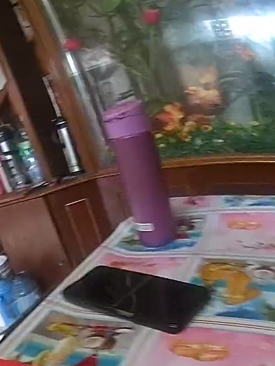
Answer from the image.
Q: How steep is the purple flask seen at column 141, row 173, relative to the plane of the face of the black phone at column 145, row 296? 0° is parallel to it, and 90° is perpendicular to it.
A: 88°
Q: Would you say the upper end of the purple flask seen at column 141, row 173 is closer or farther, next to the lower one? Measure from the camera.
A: closer
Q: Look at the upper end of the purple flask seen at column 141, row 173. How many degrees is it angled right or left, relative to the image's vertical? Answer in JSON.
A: {"direction": "left", "degrees": 15}
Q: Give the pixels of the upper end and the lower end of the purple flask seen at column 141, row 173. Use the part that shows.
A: column 120, row 101 and column 159, row 246
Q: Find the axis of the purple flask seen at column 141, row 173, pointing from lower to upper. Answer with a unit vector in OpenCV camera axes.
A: x=-0.23, y=-0.95, z=-0.21
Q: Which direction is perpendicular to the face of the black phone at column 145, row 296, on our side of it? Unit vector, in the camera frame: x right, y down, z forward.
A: x=-0.19, y=-0.95, z=-0.24
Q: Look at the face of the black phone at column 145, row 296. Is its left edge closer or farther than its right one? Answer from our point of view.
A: farther
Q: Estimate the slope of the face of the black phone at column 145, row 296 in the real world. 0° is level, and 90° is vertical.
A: 3°
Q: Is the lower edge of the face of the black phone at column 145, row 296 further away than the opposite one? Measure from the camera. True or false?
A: false
